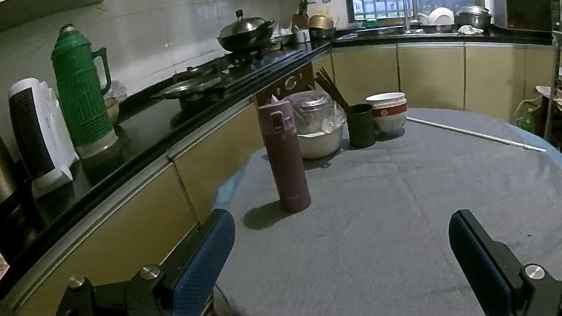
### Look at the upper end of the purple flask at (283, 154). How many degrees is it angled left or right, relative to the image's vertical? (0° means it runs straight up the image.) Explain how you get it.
Ends: upper (270, 96); lower (298, 212)
Result: left by 14 deg

